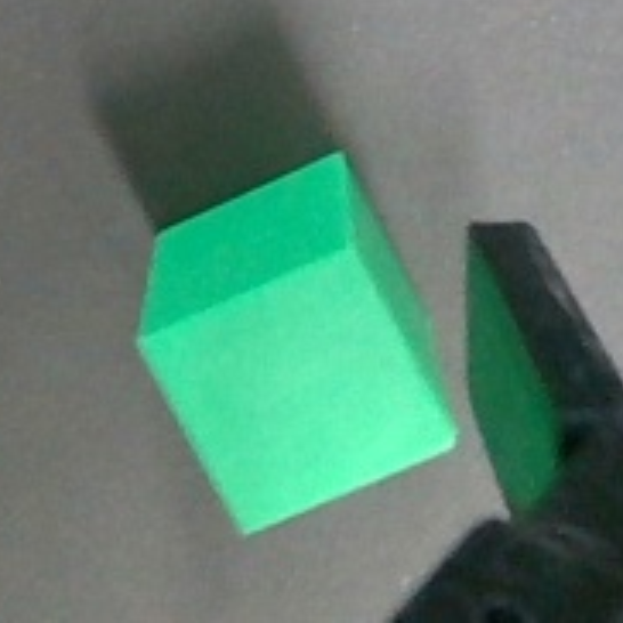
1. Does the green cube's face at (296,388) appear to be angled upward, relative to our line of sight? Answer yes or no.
no
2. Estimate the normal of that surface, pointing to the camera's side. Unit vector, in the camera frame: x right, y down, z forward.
(0.12, 0.47, -0.88)
